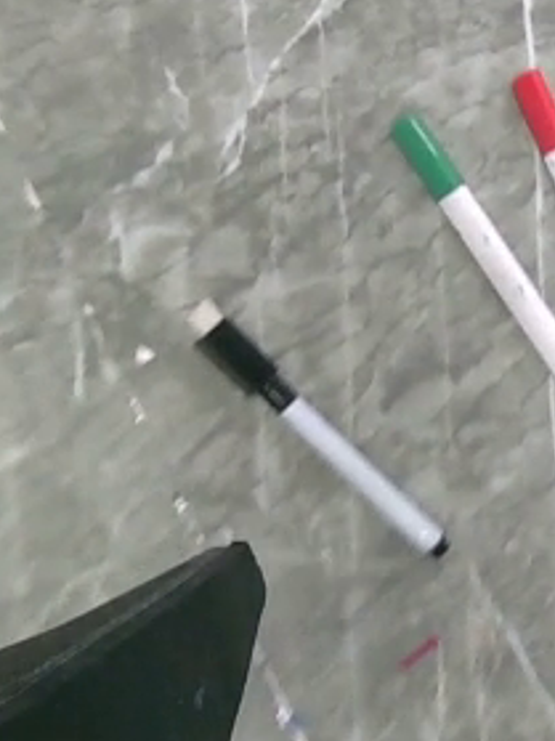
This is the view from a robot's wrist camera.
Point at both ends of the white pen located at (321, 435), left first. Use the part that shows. (192, 311) and (443, 552)
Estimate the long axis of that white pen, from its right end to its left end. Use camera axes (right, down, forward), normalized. (-0.70, -0.71, -0.07)
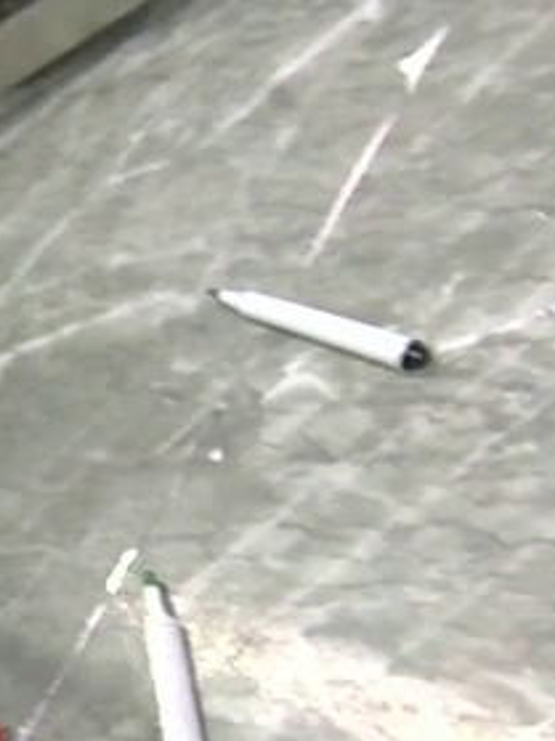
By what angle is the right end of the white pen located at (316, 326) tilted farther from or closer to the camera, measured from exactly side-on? Closer by 36 deg
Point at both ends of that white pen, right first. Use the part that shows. (431, 362) and (207, 292)
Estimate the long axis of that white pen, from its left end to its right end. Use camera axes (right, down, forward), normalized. (0.75, 0.31, -0.59)
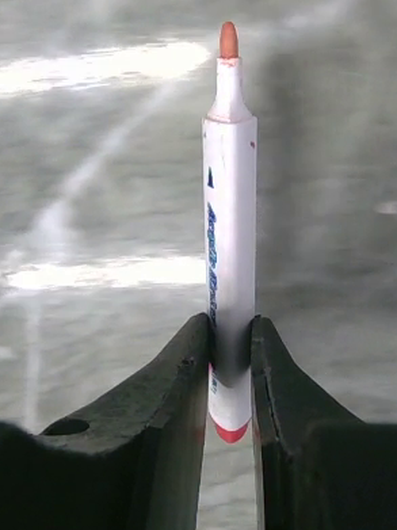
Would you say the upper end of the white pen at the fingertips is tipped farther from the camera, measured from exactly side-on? No
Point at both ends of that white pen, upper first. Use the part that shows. (229, 22) and (232, 442)
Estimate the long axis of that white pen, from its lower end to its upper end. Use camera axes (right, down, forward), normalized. (-0.03, -0.93, -0.36)
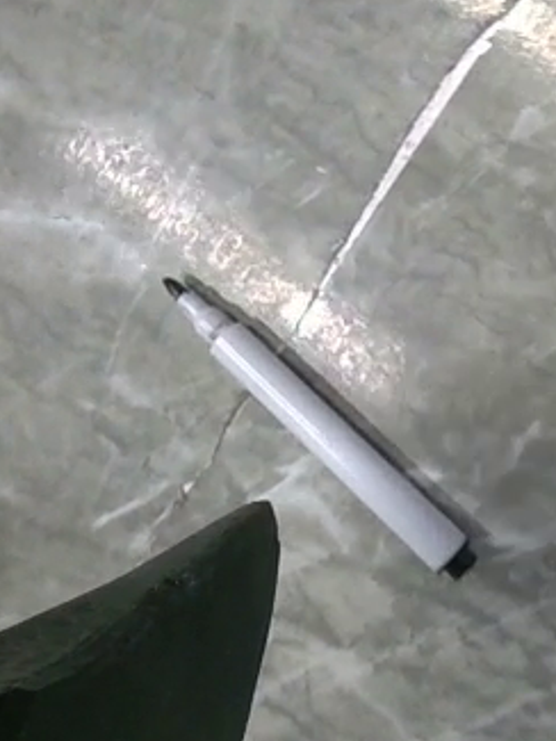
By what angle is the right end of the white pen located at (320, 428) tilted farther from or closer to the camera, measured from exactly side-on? Closer by 8 deg
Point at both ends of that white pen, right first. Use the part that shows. (467, 569) and (165, 279)
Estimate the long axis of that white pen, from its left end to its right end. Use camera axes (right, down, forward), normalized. (0.70, 0.69, -0.20)
